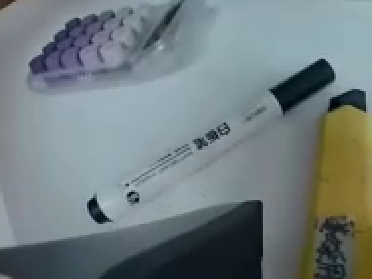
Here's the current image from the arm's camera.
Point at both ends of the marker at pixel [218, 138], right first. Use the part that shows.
[332, 68] and [91, 217]
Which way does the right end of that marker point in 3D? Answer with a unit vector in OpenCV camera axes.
x=0.85, y=-0.52, z=-0.11
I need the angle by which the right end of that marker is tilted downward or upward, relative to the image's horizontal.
32° up
